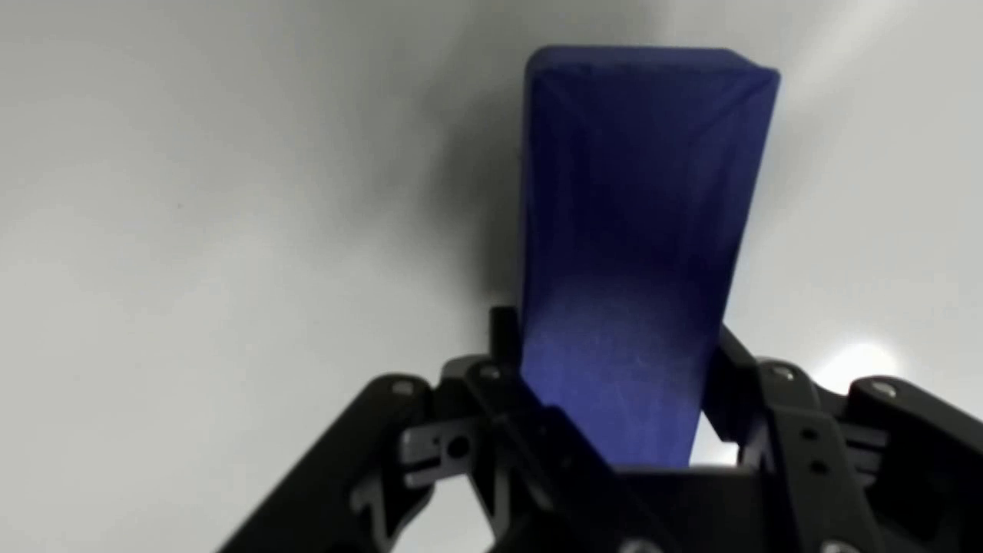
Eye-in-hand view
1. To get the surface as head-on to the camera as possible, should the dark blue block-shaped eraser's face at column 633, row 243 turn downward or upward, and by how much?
turn it 20 degrees up
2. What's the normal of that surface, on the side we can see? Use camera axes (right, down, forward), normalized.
(-0.04, 0.39, -0.92)
